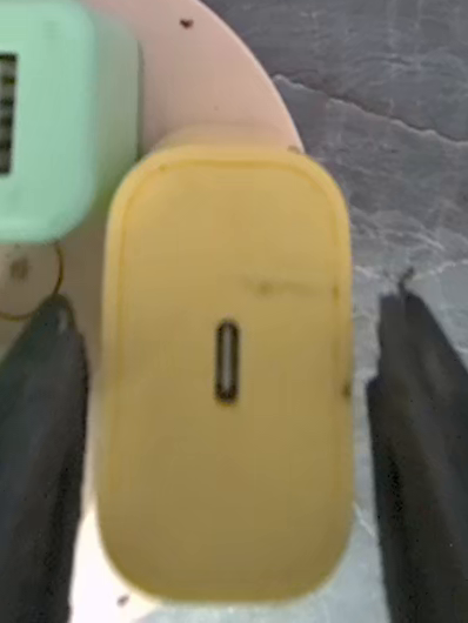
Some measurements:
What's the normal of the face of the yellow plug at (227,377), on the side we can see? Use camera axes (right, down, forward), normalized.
[0.00, 0.21, -0.98]
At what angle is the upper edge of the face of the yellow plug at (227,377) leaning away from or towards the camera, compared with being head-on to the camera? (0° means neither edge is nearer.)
Towards by 16°
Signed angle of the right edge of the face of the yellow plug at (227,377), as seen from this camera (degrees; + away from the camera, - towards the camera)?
-1
